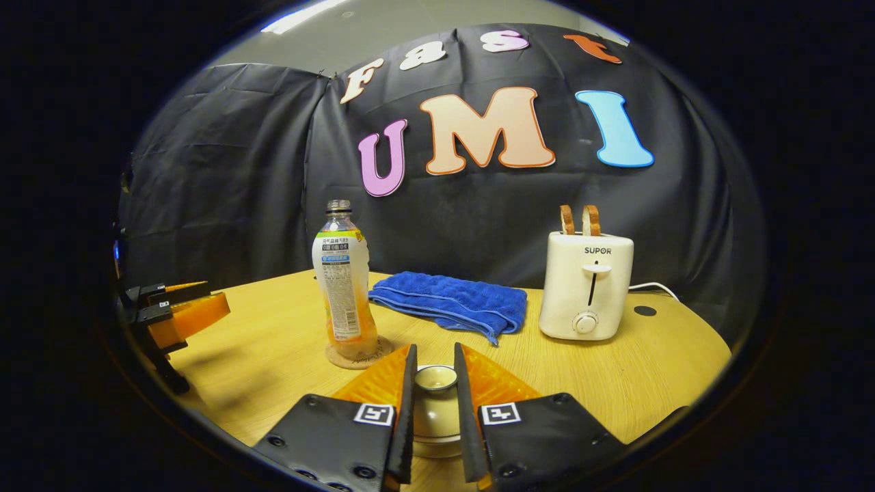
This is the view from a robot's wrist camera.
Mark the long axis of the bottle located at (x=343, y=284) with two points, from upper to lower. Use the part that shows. (x=337, y=199) and (x=362, y=367)
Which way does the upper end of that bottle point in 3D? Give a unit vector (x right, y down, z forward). x=-0.04, y=-1.00, z=-0.08
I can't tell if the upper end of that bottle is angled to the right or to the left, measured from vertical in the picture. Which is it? Left.
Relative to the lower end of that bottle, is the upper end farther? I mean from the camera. No.
